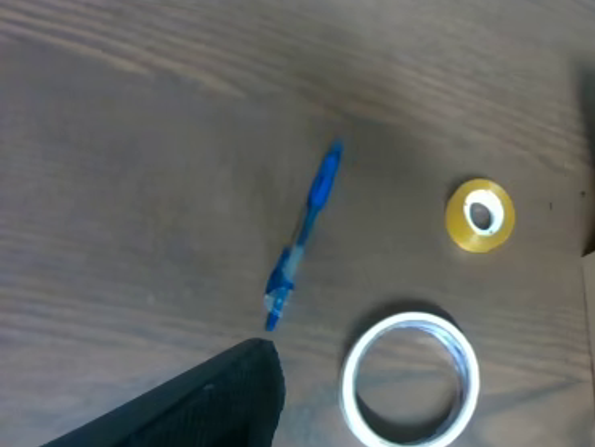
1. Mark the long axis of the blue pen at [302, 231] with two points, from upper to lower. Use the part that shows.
[340, 142] and [261, 328]
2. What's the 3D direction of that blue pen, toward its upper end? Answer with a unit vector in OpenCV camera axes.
(0.35, -0.90, 0.27)
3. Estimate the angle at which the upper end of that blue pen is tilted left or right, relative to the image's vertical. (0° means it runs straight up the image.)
right by 23 degrees
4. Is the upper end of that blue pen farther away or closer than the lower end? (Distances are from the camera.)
farther away
